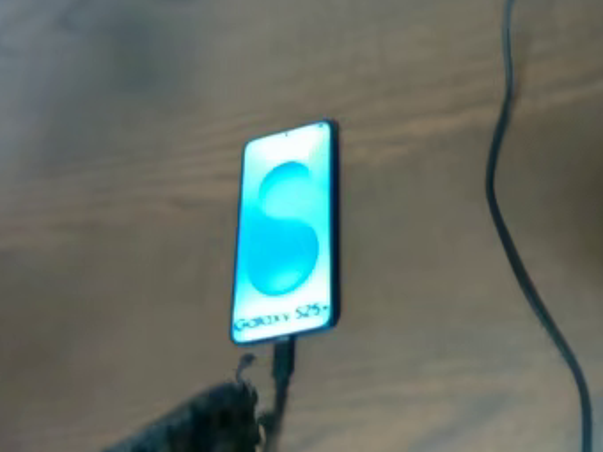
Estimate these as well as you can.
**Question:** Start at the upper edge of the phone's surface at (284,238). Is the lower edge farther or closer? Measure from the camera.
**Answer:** Closer.

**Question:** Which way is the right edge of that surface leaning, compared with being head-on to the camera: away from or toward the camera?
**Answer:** Toward the camera.

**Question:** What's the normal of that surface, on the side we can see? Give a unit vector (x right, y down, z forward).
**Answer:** x=-0.52, y=-0.32, z=-0.79

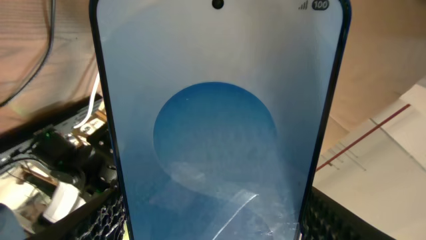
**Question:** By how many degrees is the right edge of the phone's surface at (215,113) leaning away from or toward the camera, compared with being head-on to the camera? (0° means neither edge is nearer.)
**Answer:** Toward the camera by 1°.

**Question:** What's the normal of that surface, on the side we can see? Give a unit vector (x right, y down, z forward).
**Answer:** x=-0.03, y=0.36, z=-0.93

